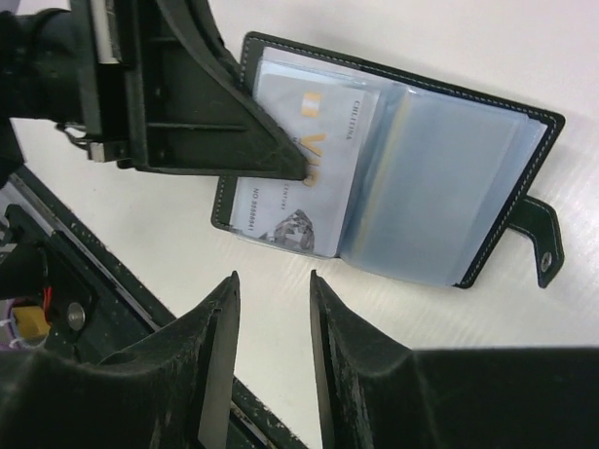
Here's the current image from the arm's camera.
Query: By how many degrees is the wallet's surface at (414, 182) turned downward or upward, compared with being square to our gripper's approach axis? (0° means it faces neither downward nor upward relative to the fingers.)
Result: Upward by 26°
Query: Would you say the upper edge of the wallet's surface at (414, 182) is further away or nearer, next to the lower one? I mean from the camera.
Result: Nearer
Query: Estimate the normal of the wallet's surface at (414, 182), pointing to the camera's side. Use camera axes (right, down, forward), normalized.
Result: (-0.13, 0.38, -0.92)
